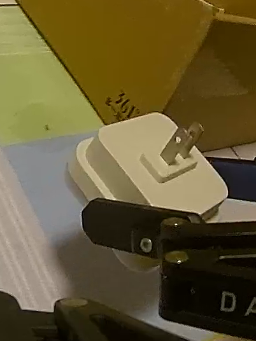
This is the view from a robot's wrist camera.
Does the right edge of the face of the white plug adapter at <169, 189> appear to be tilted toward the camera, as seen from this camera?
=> No
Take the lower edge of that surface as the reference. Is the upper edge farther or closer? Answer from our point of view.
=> Farther
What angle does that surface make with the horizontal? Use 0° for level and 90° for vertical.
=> 2°
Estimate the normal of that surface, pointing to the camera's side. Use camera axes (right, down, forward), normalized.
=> x=0.48, y=-0.61, z=-0.63
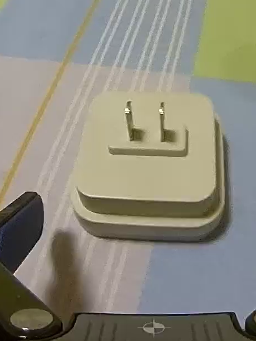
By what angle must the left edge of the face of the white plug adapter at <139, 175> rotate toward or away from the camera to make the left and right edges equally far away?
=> Turn it 4° toward the camera
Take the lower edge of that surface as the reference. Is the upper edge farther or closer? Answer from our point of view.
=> Farther
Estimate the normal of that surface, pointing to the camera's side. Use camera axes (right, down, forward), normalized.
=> x=-0.08, y=-0.48, z=-0.87
